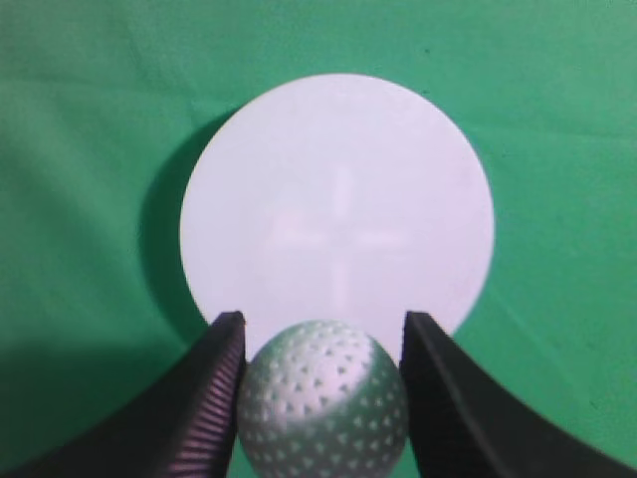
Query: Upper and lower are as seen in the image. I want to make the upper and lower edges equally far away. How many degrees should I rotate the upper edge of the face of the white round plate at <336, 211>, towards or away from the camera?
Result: Turn it 8° away from the camera
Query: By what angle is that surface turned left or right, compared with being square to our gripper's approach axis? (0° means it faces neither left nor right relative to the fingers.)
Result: 2° right
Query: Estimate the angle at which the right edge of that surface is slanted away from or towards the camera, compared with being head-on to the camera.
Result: 4° away
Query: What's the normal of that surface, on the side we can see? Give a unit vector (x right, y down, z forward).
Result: [0.03, 0.19, -0.98]
